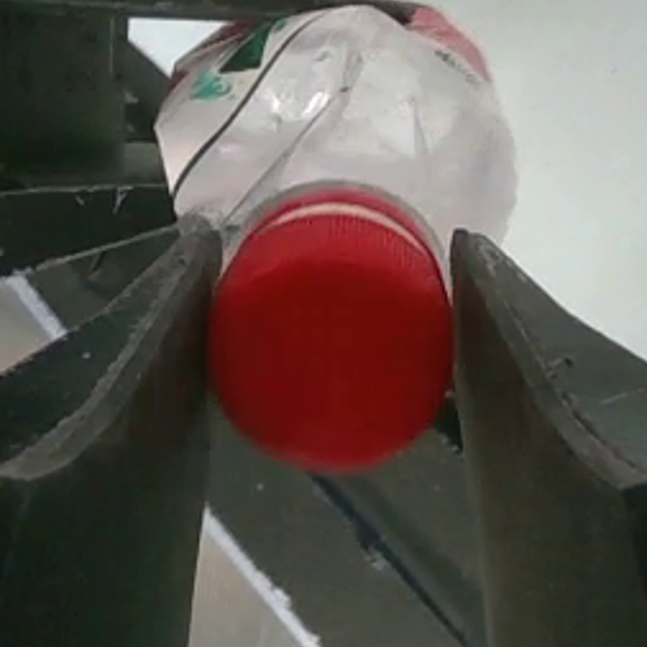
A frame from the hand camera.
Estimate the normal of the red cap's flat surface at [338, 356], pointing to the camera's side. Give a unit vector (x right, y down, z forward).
[0.00, 0.26, -0.97]
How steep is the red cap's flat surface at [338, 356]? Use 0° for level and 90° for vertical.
38 degrees.
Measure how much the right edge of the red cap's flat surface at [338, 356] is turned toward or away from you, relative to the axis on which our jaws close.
Away from me by 2 degrees.
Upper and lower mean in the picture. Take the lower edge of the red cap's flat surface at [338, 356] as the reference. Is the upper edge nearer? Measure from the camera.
Yep.
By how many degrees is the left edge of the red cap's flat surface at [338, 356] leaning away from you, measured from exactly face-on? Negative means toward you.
-1
